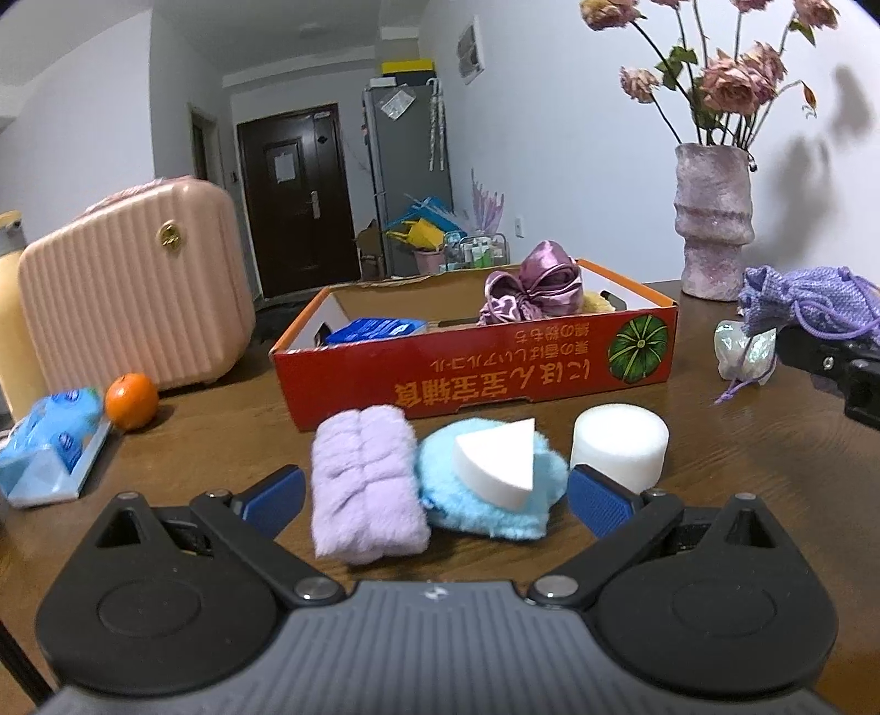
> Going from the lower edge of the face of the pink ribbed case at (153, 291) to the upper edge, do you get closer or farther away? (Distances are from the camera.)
Closer.
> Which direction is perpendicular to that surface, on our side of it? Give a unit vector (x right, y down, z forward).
x=0.26, y=0.35, z=-0.90
